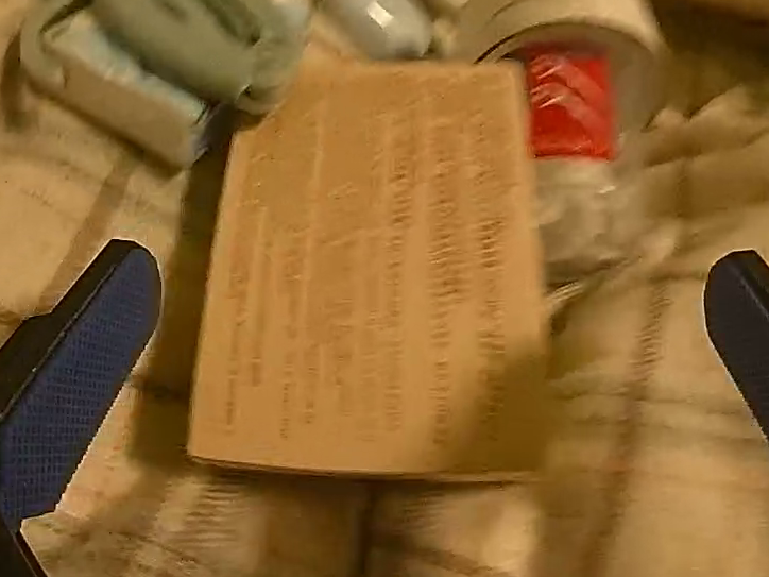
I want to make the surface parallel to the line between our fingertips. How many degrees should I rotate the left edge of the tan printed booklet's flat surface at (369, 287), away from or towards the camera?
turn it 2 degrees away from the camera
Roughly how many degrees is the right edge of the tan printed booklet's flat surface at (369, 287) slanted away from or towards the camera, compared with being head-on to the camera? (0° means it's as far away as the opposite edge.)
3 degrees towards the camera
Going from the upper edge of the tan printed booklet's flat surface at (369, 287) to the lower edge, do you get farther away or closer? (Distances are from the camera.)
closer
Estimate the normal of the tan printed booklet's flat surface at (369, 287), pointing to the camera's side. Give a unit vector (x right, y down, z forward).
x=-0.03, y=-0.35, z=-0.94
